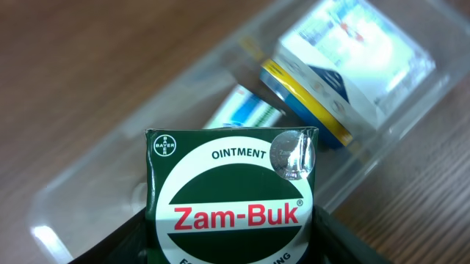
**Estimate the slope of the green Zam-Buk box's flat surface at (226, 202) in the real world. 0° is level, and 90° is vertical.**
12°

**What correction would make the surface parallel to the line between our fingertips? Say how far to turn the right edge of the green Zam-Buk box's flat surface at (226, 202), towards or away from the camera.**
turn it 6° towards the camera

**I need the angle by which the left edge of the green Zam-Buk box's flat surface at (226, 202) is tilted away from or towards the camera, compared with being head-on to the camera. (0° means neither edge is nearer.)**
4° towards the camera

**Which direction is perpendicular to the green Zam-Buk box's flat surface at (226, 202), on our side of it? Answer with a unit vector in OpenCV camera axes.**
(0.10, -0.05, -0.99)

